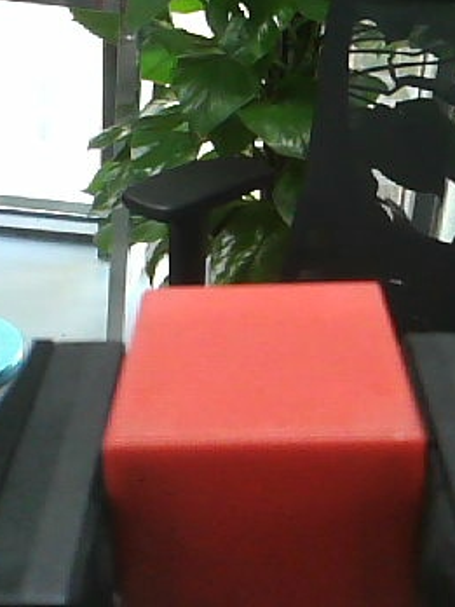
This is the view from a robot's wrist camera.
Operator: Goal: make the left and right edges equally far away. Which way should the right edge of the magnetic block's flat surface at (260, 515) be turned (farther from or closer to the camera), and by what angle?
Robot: 0 degrees
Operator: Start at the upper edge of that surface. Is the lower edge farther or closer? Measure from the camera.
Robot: Farther
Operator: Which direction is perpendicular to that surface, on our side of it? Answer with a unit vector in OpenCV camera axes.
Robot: (-0.03, 0.48, -0.88)
